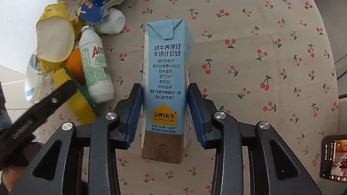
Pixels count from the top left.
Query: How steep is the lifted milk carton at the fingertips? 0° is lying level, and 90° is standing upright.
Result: 9 degrees
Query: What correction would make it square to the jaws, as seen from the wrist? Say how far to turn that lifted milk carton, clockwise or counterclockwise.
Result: Turn it counterclockwise by 4 degrees
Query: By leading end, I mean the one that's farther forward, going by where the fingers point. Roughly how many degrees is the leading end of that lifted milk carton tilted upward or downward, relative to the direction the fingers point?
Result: Upward by 65 degrees
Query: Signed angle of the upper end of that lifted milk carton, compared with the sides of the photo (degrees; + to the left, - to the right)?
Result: -4
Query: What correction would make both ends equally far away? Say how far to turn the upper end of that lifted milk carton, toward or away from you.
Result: Turn it away from me by 7 degrees
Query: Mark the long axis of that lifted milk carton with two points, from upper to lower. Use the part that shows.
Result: 169,18 and 159,163
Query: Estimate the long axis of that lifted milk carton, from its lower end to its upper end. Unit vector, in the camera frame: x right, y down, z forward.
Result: (0.06, -0.99, -0.13)
